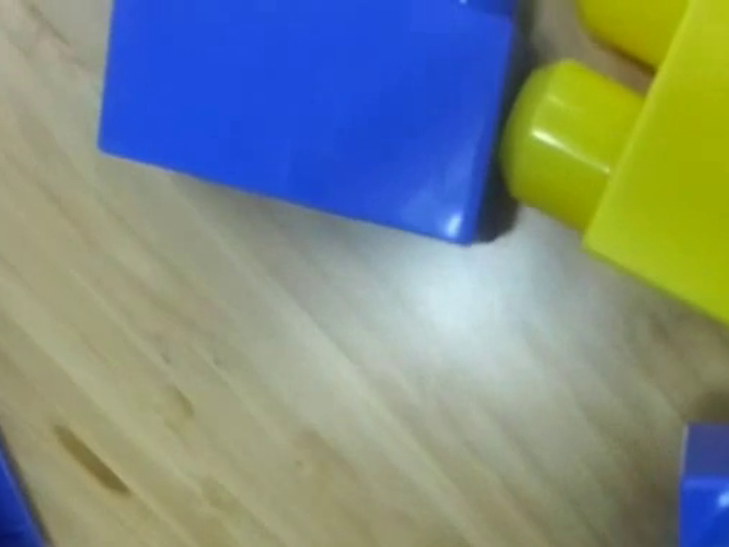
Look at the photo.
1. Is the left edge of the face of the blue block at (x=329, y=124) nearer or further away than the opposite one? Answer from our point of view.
further away
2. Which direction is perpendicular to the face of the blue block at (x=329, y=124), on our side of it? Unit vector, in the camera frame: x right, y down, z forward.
x=-0.26, y=0.06, z=-0.96
